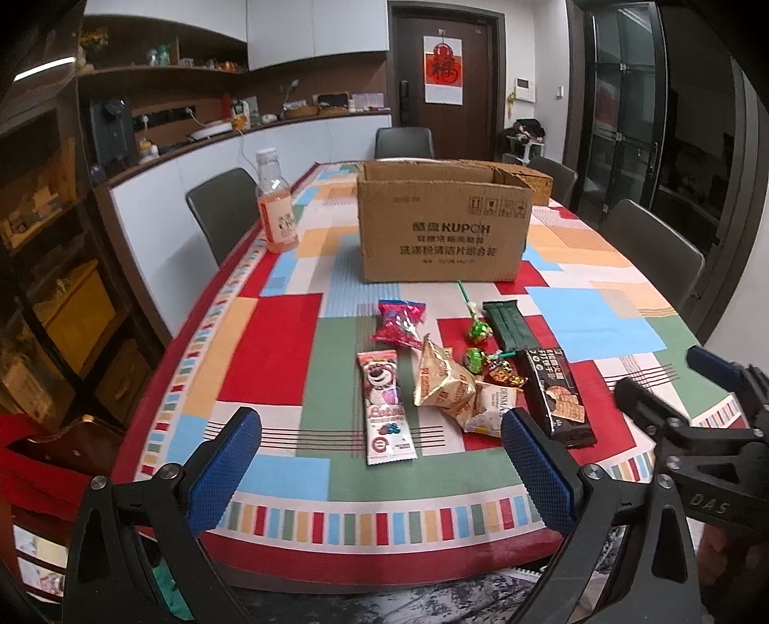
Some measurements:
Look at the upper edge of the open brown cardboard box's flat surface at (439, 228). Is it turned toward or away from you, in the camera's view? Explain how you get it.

Normal (right, down, forward): [0.01, 0.65, -0.76]
Result: Toward

